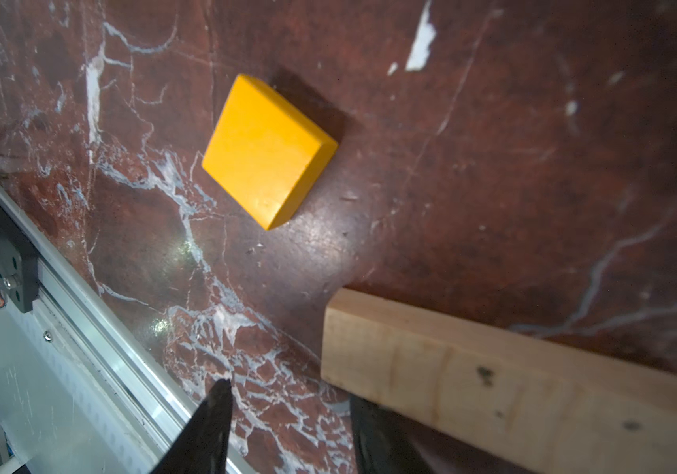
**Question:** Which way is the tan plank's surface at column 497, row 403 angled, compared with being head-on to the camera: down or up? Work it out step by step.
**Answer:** Normal (right, down, forward): x=-0.29, y=0.18, z=-0.94
Result: Down

